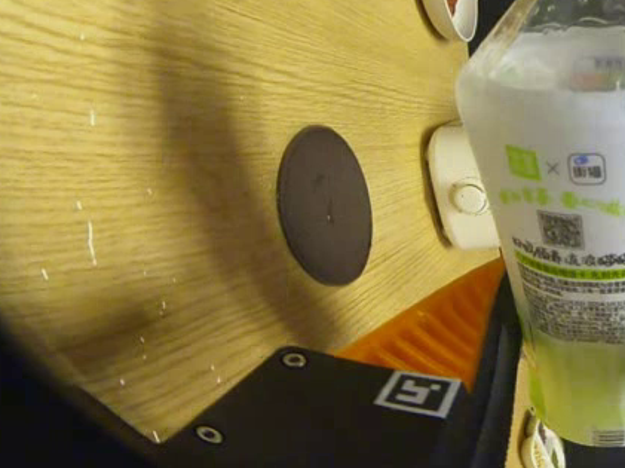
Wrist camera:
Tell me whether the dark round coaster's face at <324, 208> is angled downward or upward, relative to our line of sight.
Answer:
Up.
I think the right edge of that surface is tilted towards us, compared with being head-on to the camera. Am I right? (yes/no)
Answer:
No.
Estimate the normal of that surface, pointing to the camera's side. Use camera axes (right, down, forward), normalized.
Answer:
x=0.80, y=-0.08, z=-0.60
